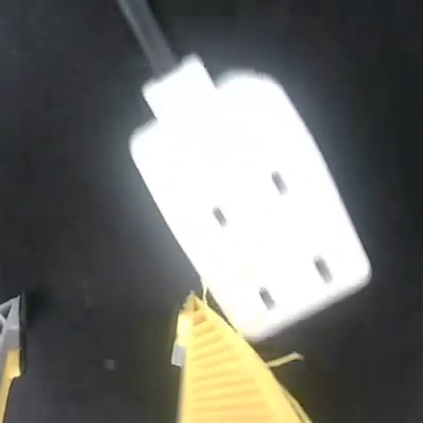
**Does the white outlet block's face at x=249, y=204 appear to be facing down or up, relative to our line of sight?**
Down.

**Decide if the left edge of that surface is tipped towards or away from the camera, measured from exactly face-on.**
Towards the camera.

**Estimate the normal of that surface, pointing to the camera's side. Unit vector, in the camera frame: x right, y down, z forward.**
[0.26, 0.37, -0.89]

